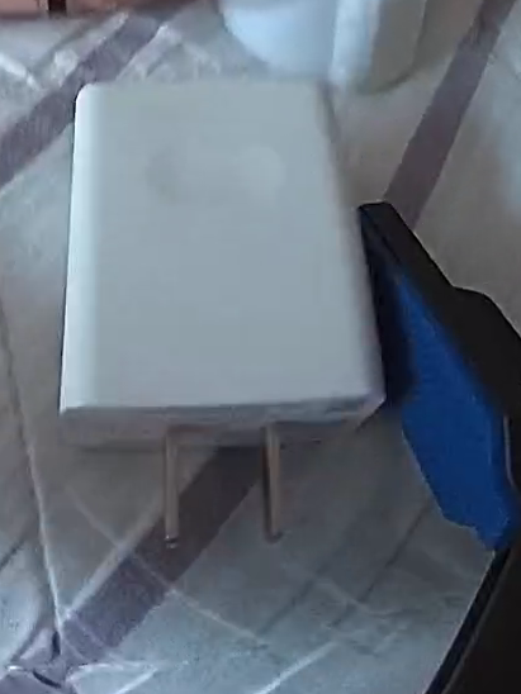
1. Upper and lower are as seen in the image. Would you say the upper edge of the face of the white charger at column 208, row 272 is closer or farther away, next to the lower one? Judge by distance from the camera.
farther away
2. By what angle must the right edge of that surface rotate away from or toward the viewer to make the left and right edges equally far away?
turn it toward the viewer by 7°
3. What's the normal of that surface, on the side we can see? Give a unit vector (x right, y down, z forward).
[0.17, -0.34, -0.92]
